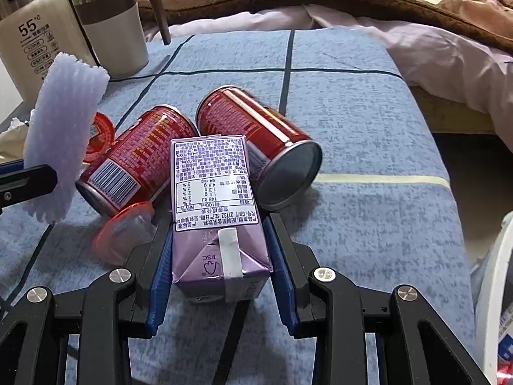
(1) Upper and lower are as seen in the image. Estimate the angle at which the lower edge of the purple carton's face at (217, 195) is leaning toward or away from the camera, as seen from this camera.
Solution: 32 degrees toward
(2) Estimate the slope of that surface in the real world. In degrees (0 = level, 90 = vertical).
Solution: 9 degrees
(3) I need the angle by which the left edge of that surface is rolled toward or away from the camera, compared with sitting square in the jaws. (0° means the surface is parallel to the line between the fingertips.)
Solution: 4 degrees away
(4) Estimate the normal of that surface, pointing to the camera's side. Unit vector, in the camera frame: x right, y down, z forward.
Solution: x=0.04, y=-0.54, z=-0.84
